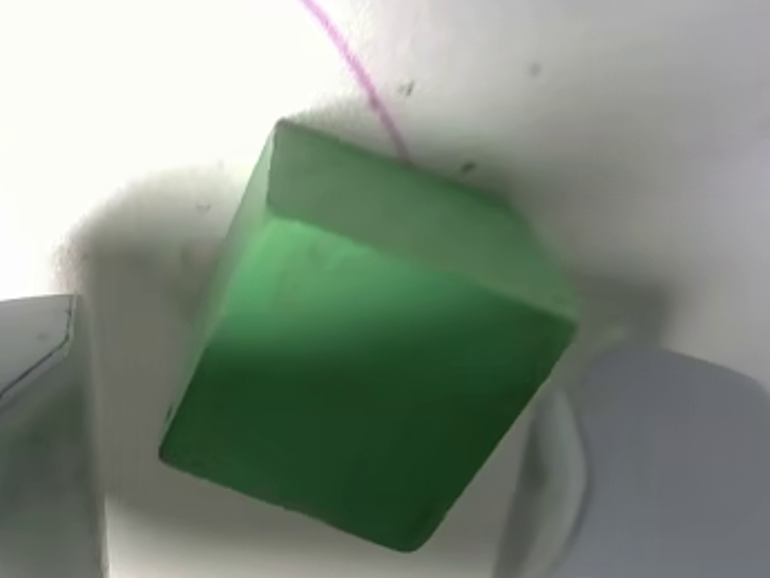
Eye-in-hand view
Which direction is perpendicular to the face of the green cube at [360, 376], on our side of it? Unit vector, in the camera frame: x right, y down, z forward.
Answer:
(0.08, 0.38, -0.92)
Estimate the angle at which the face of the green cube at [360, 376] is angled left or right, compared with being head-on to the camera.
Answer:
Right by 3 deg.
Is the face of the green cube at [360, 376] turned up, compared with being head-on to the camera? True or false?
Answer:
False.
